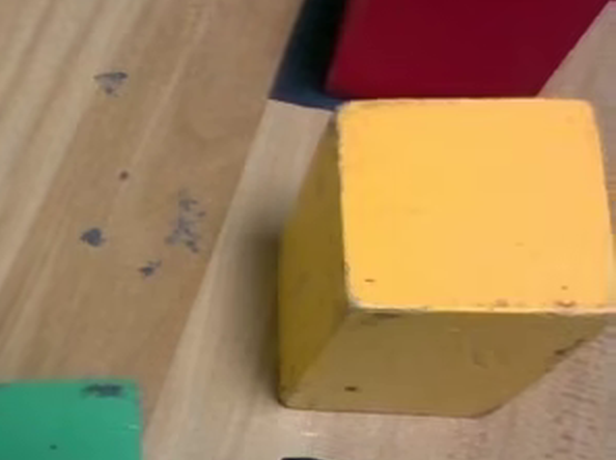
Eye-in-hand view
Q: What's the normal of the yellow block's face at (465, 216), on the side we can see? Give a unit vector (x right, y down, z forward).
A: [0.23, -0.54, -0.81]
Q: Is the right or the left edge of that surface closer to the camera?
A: Left
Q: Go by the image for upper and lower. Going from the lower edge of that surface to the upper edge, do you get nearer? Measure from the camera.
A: Nope
